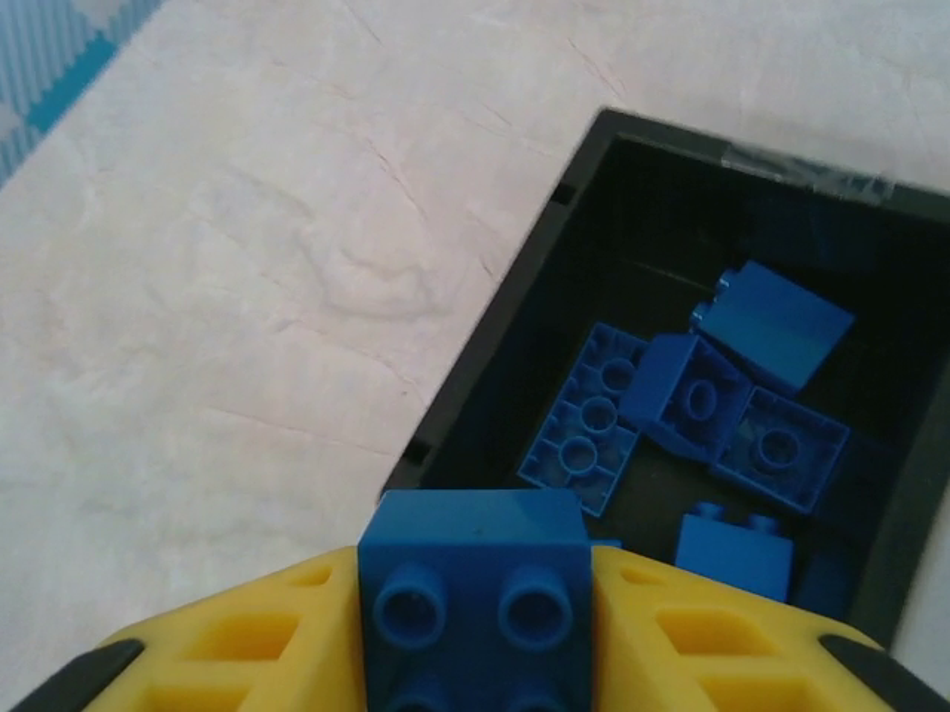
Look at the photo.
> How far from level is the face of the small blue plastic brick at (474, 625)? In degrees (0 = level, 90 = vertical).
27°
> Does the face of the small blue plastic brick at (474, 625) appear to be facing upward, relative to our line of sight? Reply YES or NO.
NO
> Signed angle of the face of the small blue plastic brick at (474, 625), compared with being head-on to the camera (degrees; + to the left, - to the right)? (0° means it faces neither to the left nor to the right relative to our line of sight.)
3
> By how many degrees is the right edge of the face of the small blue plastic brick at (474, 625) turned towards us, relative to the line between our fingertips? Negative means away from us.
2
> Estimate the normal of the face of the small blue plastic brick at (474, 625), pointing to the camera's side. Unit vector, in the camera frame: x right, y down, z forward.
[-0.04, 0.09, -1.00]
